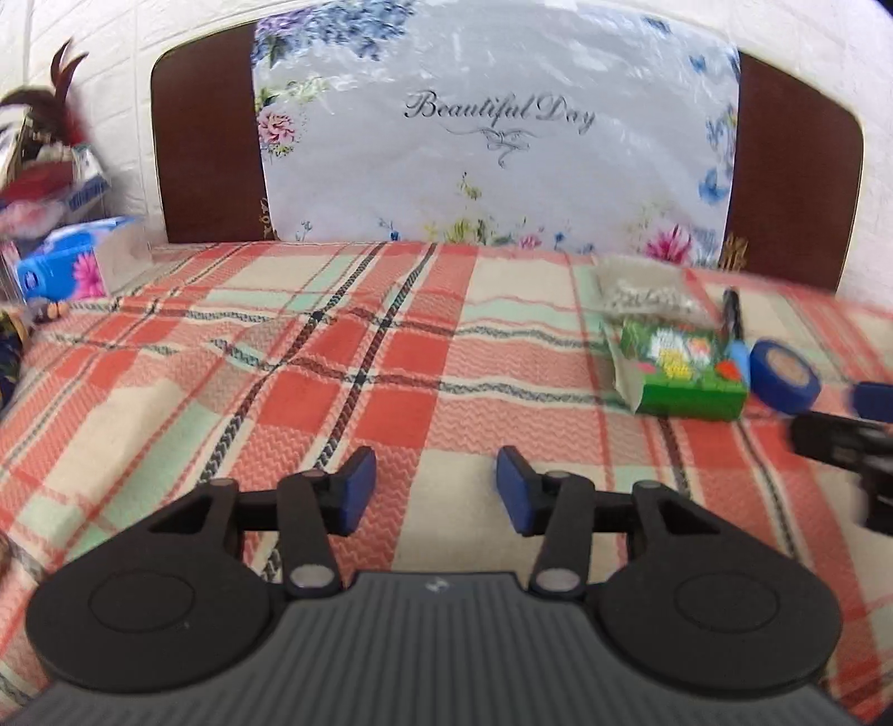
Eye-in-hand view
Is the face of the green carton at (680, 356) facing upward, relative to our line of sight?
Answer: yes
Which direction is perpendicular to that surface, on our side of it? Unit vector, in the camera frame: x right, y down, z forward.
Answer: x=-0.04, y=-0.81, z=-0.59
